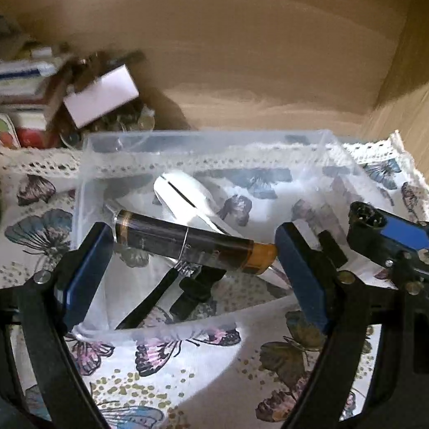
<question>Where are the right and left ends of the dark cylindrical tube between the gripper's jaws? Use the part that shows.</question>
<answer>(274, 262) and (113, 223)</answer>
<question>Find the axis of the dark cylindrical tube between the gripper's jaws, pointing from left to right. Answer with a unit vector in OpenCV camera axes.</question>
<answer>x=0.96, y=0.24, z=0.16</answer>
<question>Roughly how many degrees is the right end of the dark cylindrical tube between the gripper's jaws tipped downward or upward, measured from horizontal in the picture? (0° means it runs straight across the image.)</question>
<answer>14° down</answer>
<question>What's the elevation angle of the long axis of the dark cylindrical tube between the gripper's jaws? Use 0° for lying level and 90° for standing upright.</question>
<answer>4°</answer>
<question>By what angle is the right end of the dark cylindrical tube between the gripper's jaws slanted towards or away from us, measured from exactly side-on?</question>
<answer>7° away</answer>
